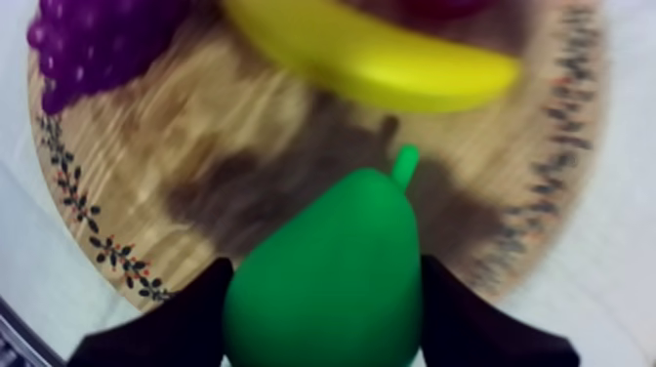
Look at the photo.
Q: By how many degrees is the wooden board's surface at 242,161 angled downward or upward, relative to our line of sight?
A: down by 10°
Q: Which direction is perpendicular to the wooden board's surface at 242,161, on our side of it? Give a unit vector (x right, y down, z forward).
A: [-0.07, 0.21, -0.97]
